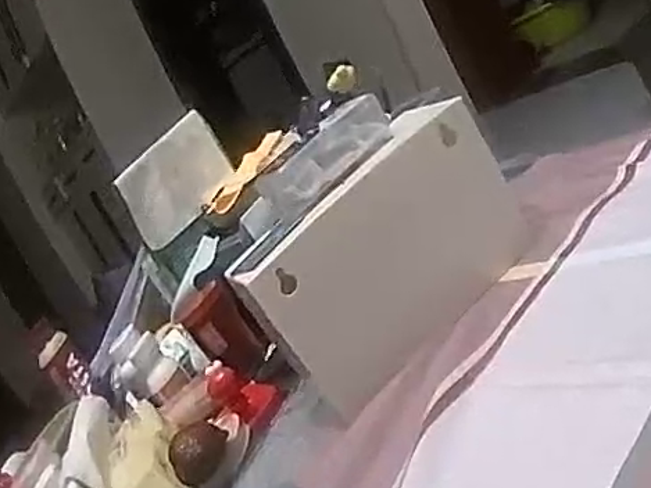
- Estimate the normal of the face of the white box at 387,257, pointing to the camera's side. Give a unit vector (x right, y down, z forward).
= x=0.29, y=0.03, z=-0.96
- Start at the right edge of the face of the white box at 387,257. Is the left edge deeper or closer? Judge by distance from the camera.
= closer
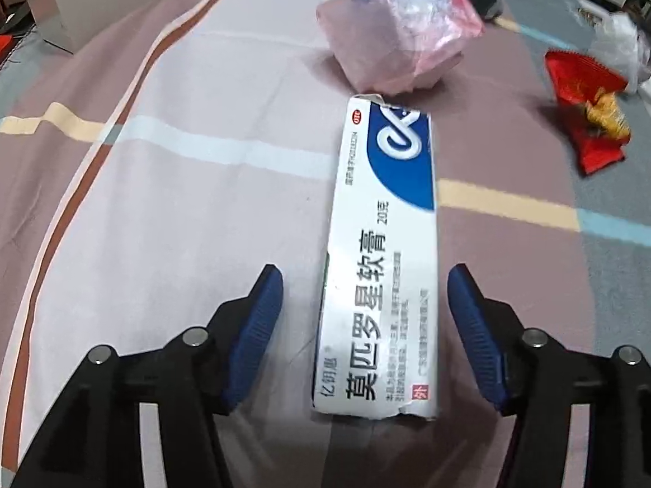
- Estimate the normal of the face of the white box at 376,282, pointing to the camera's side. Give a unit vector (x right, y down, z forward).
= x=0.05, y=-0.35, z=-0.94
